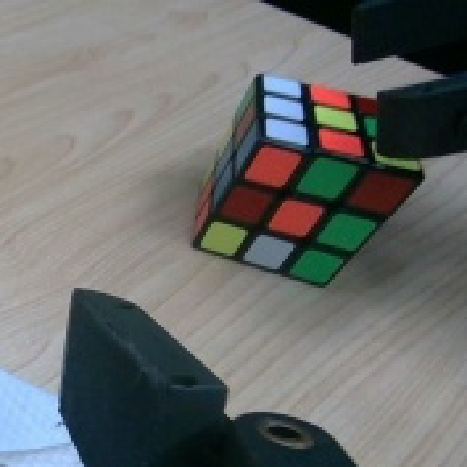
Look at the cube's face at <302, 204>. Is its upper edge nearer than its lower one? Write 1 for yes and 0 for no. 1
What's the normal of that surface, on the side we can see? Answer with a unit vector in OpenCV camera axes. (0.01, 0.61, -0.79)
